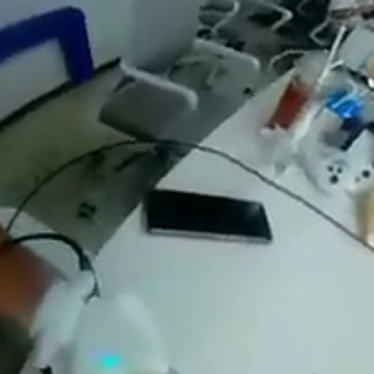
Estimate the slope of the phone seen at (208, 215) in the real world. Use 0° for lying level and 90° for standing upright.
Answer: 0 degrees
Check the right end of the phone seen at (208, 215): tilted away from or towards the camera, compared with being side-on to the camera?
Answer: away from the camera
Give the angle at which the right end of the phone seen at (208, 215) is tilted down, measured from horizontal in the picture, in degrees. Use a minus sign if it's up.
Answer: 7
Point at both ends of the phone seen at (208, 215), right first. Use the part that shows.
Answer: (274, 225) and (142, 209)
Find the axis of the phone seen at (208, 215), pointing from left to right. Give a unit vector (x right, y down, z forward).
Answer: (0.96, 0.17, 0.23)
